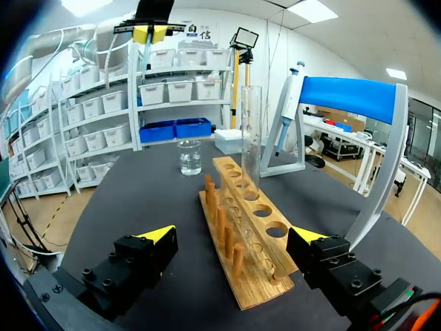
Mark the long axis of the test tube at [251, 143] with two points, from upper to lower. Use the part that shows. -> [251, 86] and [250, 200]
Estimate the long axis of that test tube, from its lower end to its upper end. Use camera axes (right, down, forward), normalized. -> (-0.07, -0.91, -0.41)
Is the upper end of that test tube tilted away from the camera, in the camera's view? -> no
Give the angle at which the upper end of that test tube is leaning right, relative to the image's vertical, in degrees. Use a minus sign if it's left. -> 0
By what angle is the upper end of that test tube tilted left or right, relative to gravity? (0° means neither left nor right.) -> left by 3 degrees
